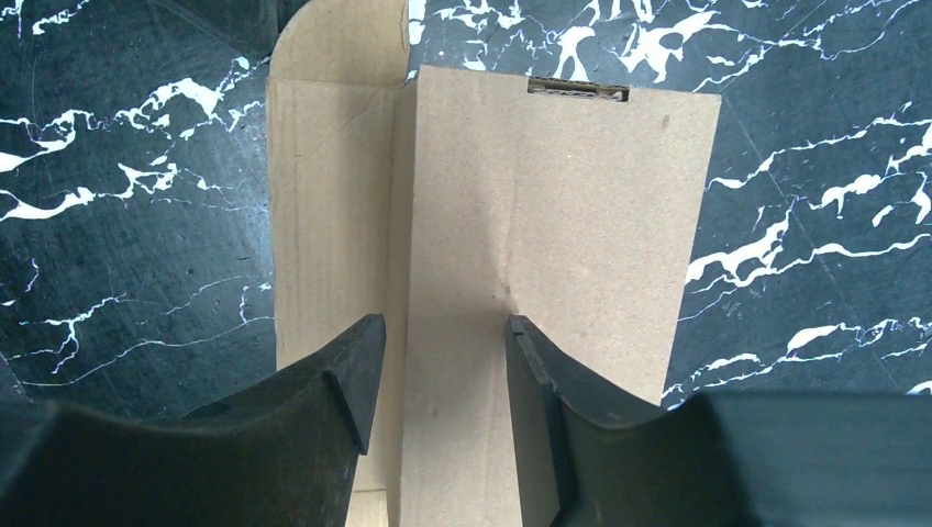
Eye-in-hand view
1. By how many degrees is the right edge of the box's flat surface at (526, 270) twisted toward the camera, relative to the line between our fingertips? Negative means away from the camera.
-6
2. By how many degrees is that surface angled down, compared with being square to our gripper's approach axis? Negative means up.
-34
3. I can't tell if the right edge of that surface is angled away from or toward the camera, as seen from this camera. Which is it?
away
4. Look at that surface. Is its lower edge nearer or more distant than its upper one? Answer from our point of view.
more distant
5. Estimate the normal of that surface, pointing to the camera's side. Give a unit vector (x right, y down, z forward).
x=0.12, y=0.26, z=-0.96
